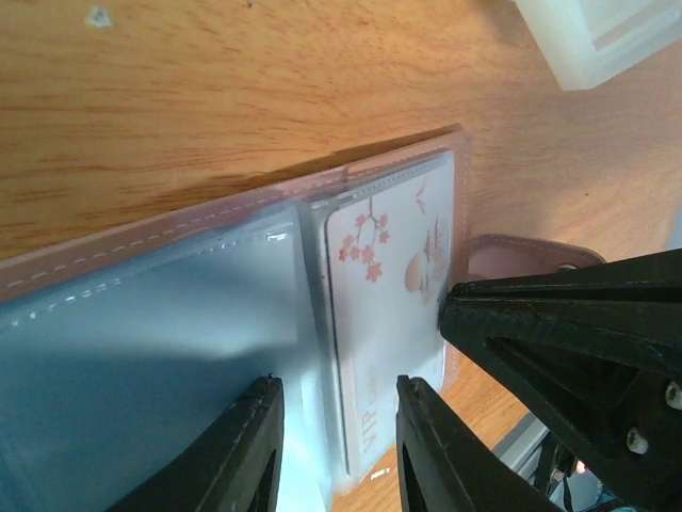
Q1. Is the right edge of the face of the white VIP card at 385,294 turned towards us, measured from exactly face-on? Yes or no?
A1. No

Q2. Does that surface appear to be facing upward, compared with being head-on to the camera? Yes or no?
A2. No

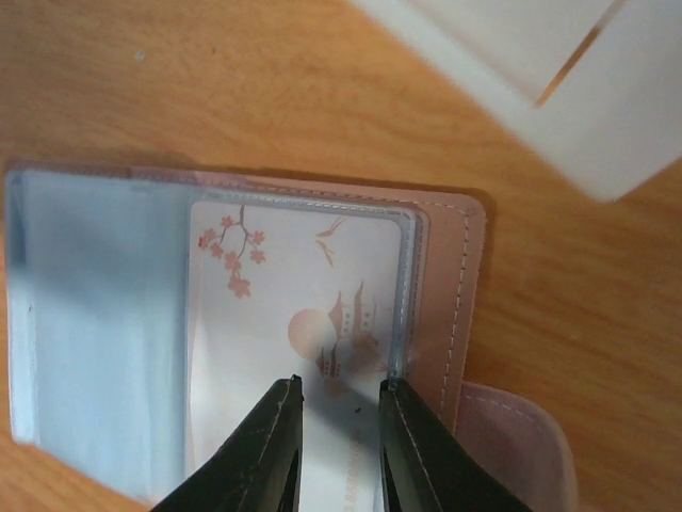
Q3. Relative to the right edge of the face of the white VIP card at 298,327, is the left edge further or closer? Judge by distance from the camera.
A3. Further

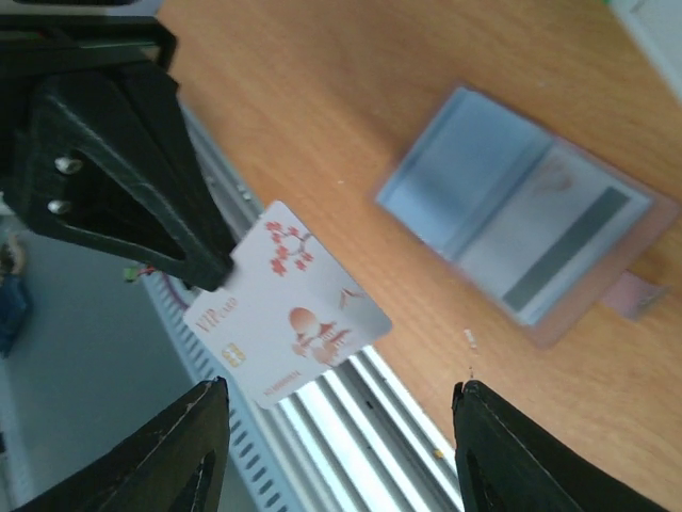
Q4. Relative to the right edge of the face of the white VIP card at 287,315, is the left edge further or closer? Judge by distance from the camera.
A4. Further

